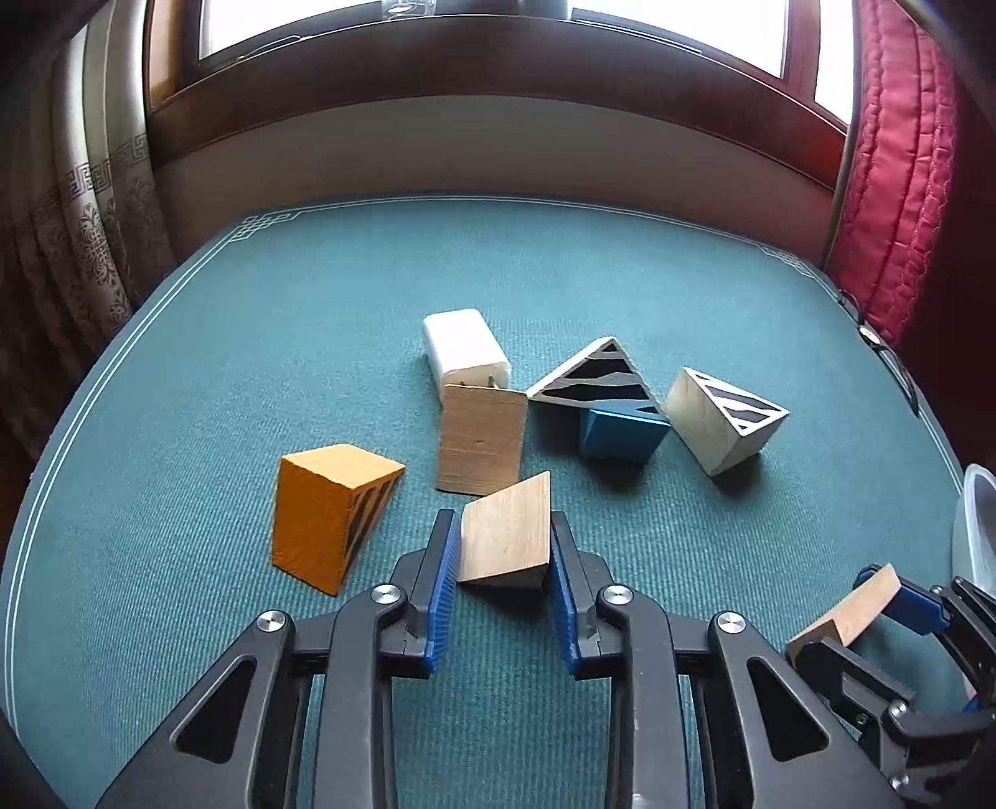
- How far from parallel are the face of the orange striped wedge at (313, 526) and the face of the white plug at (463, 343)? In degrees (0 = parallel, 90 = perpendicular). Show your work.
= Normal (right, down, forward): (-0.14, 0.02, -0.99)
Other normal: (0.05, -0.69, -0.72)
Result: 46 deg
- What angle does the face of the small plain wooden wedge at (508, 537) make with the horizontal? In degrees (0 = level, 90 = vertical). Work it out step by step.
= Normal (right, down, forward): (-0.66, -0.49, -0.57)
Up: (0.05, -0.67, -0.74)
Result: 44 deg
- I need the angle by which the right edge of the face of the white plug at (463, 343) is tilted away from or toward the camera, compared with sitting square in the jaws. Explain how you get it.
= Normal (right, down, forward): (0.05, -0.69, -0.72)
Line between the fingertips: (1.00, 0.01, 0.01)
Result: away by 2 deg
